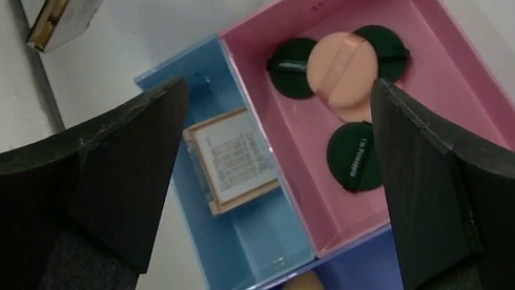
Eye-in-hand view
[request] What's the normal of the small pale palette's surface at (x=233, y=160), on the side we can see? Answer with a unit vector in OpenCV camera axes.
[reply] (0.02, -0.20, -0.98)
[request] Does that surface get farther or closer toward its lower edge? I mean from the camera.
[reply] closer
